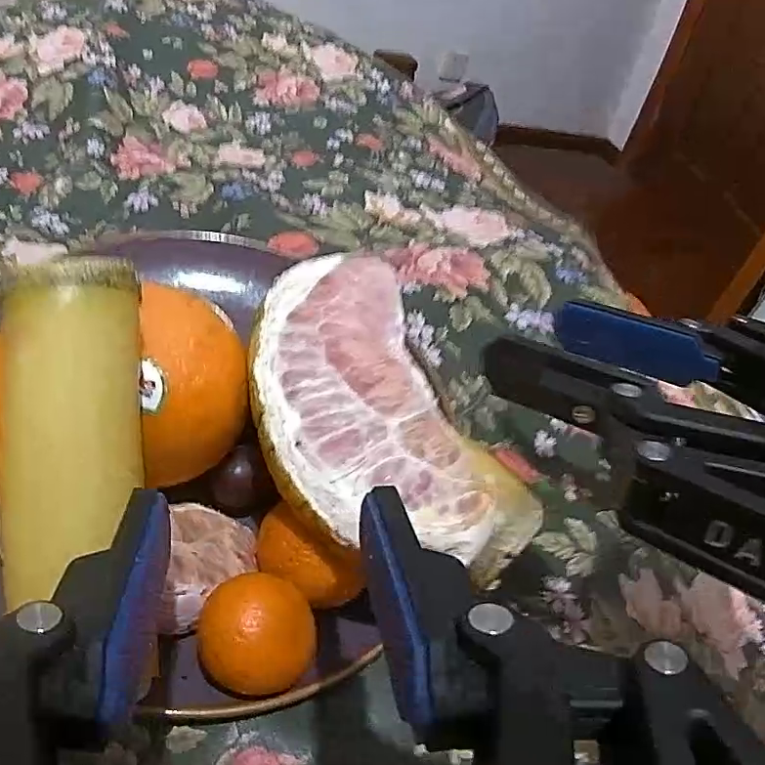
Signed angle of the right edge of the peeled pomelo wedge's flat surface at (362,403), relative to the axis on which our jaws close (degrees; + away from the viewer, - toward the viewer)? 2
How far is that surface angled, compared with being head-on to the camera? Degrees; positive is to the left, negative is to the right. -12
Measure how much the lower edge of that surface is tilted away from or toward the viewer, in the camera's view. 35 deg toward the viewer
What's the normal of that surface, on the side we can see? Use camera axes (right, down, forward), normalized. x=0.19, y=-0.60, z=-0.78
